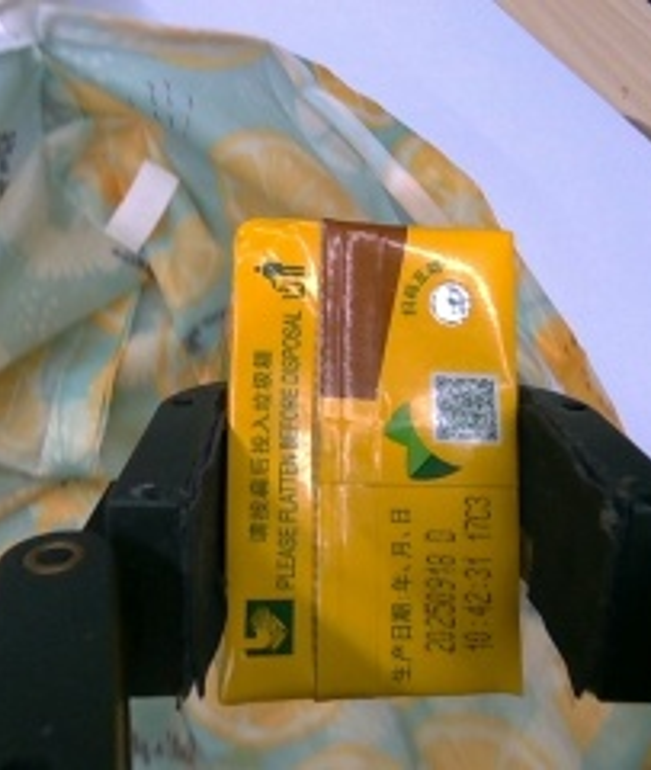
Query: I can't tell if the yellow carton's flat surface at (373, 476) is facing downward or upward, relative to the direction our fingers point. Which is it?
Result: Up
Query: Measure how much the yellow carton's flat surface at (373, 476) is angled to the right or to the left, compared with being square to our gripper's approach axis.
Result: Right by 3°
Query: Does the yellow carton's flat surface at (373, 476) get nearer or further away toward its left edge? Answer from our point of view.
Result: Nearer
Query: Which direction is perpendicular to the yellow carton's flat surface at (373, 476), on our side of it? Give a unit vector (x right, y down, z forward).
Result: (0.09, -0.16, -0.98)
